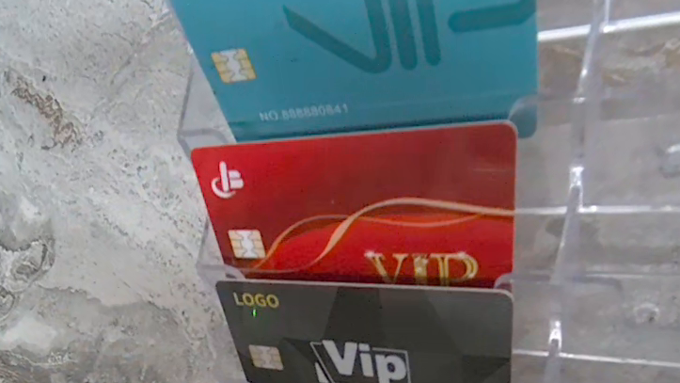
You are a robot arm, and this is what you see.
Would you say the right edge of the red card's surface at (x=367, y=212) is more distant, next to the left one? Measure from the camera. No.
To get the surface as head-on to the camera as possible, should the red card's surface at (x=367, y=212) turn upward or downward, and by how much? Turn it up by 30 deg.
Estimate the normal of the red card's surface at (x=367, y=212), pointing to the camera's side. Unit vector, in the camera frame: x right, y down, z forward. [-0.37, 0.45, -0.81]
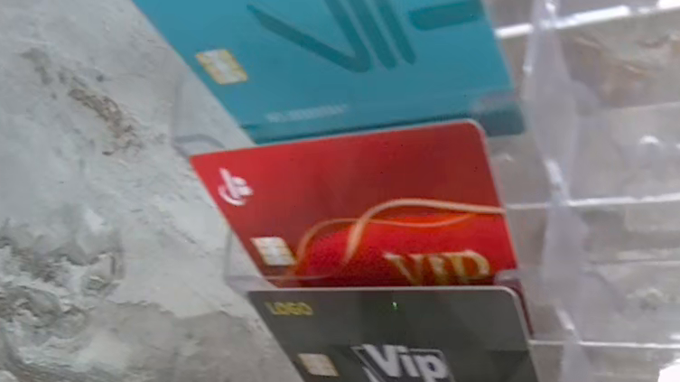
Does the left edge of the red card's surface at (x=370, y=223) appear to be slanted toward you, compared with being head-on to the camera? No.
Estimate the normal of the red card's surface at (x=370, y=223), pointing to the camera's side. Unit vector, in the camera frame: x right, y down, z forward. [-0.49, 0.53, -0.69]
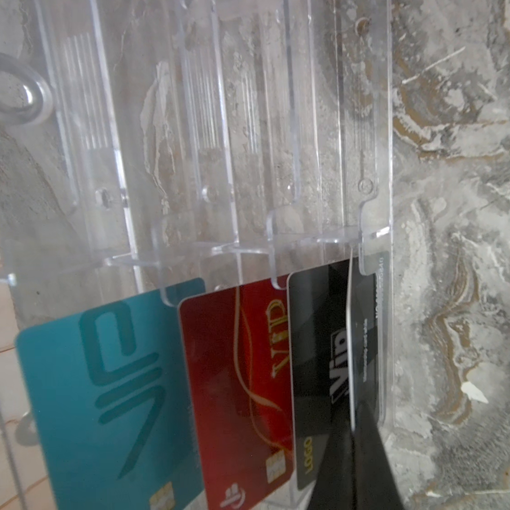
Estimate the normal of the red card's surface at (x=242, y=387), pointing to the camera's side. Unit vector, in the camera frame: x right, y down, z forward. [0.14, 0.11, -0.98]
